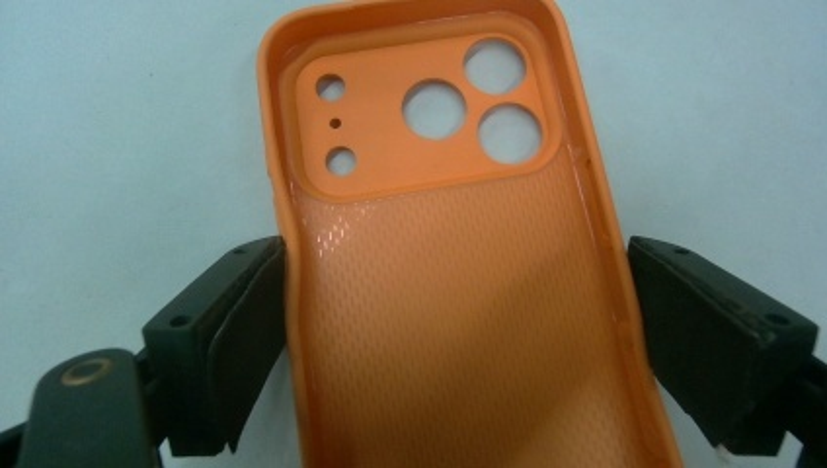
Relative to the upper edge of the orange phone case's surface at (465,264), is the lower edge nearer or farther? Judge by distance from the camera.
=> nearer
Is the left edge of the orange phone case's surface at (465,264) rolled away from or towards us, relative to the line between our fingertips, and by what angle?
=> 0°
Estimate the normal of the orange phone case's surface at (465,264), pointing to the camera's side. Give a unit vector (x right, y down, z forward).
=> [0.00, -0.21, -0.98]
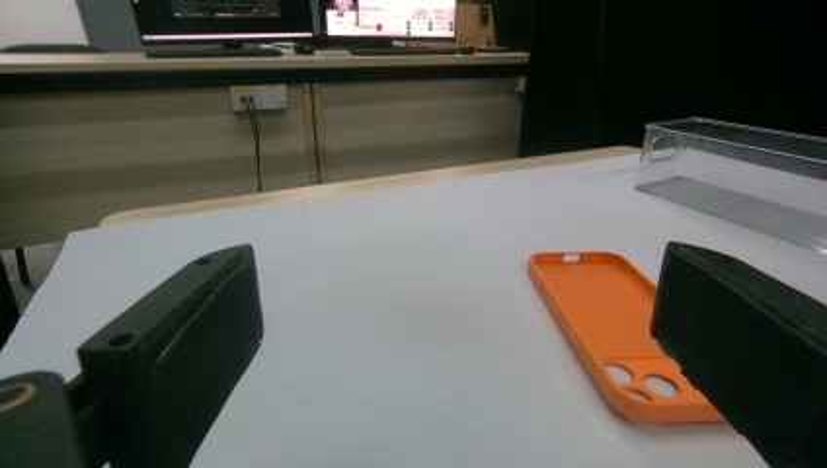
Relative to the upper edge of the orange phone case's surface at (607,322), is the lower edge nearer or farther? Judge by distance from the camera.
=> nearer
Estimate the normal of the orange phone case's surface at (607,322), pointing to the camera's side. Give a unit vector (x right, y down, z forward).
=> [0.01, -0.89, -0.46]
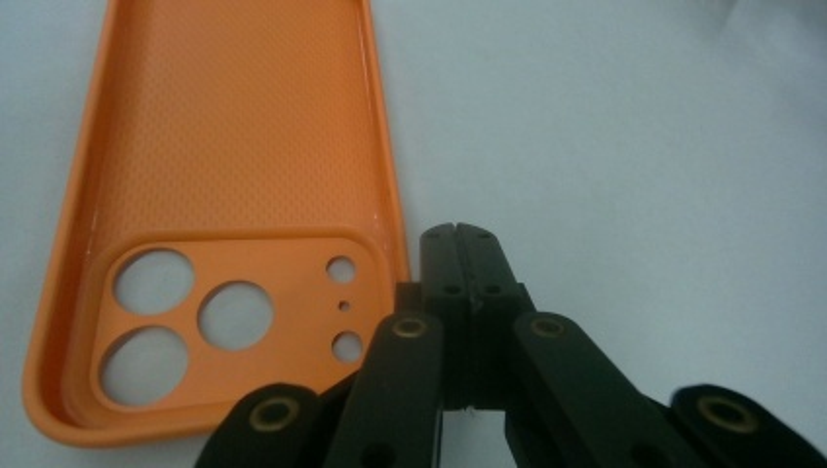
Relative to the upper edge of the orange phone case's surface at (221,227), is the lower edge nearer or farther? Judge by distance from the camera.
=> nearer
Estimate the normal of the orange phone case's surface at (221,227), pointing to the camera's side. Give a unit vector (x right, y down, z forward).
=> [0.26, -0.39, -0.88]
